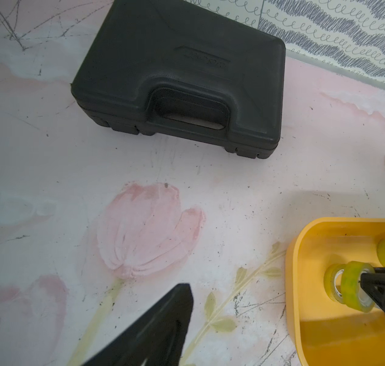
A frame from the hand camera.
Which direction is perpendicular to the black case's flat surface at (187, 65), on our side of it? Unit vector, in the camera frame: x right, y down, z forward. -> x=-0.08, y=-0.30, z=-0.95
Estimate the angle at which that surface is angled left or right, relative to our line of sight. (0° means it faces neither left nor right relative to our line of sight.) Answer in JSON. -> {"direction": "left", "degrees": 2}
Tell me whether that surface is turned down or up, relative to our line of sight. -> Up.
